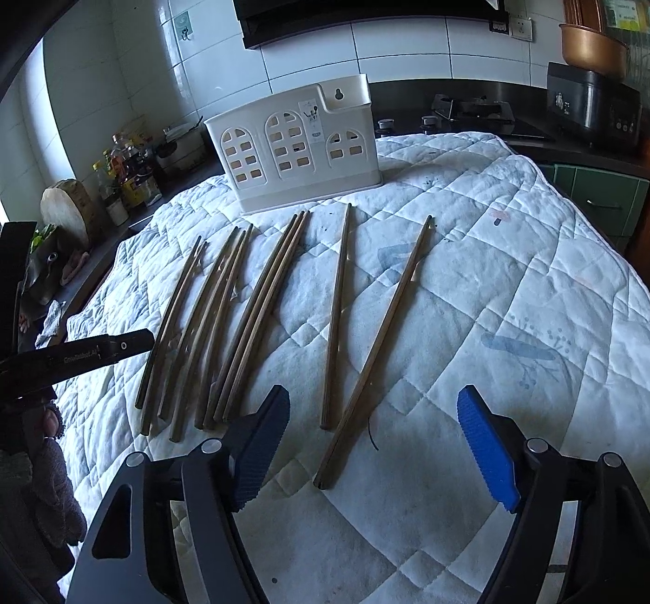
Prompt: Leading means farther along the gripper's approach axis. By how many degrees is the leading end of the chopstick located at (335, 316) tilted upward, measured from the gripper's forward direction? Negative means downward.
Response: 35

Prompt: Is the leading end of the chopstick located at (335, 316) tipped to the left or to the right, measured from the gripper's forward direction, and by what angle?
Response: 0 deg

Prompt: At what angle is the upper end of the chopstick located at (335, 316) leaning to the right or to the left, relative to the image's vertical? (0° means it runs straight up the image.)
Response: right by 6 deg

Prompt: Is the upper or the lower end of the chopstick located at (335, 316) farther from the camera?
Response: upper

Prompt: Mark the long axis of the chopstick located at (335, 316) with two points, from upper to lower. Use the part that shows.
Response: (349, 204) and (324, 430)

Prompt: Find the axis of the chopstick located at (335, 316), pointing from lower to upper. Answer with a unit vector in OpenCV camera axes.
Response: [0.11, -0.73, 0.67]

